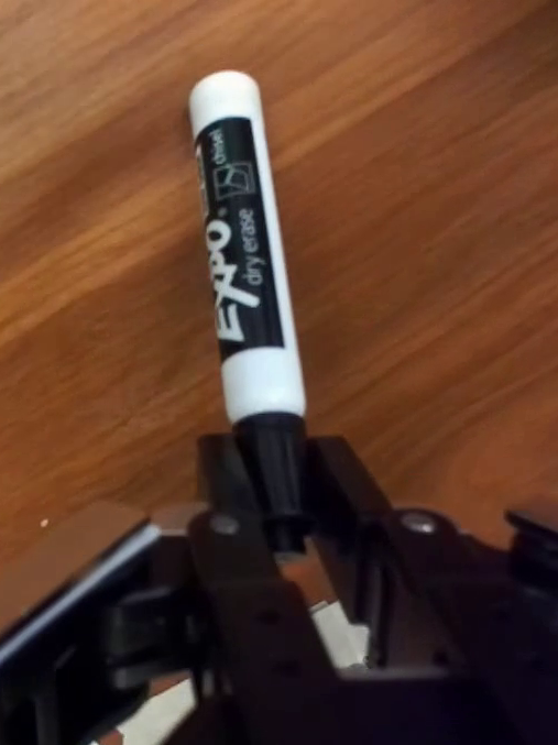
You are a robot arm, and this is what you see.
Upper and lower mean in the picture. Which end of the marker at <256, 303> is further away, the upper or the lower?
the upper end
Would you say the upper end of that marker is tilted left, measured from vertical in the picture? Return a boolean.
true
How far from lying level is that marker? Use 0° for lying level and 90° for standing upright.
37°
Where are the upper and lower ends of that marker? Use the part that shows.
<222, 71> and <288, 522>
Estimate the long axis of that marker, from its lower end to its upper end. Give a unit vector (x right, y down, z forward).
[-0.14, -0.94, 0.32]
